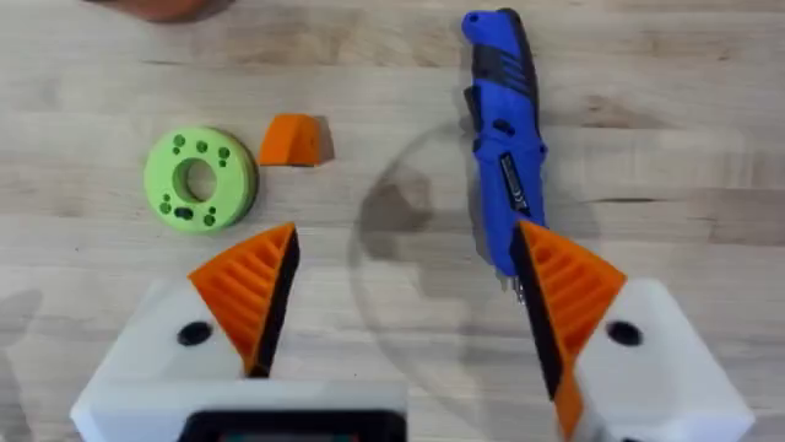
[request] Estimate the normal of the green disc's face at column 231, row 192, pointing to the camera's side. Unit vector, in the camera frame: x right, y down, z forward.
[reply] [-0.08, 0.11, -0.99]
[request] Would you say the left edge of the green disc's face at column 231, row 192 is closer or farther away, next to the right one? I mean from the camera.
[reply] Farther away.
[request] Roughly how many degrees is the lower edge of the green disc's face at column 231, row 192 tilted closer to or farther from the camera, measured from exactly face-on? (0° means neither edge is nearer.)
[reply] Farther by 3 degrees.
